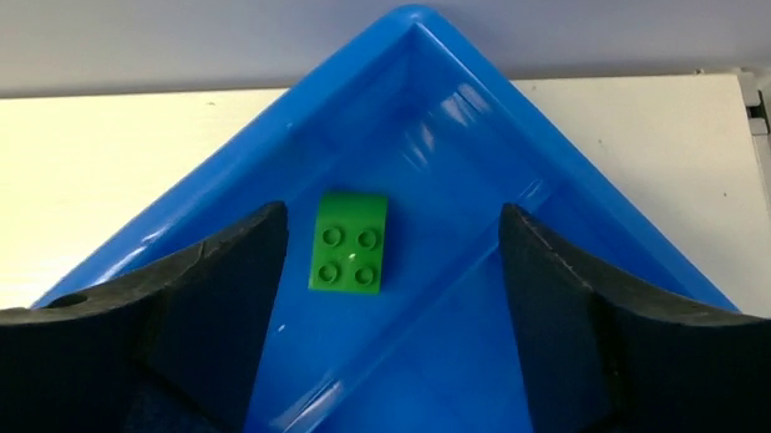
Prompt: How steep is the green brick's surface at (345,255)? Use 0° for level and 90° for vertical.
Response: 2°

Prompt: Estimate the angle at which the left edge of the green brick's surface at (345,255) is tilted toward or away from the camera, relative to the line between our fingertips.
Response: 4° toward the camera

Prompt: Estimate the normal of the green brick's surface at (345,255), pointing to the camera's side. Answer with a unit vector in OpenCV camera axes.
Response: x=0.02, y=-0.08, z=-1.00

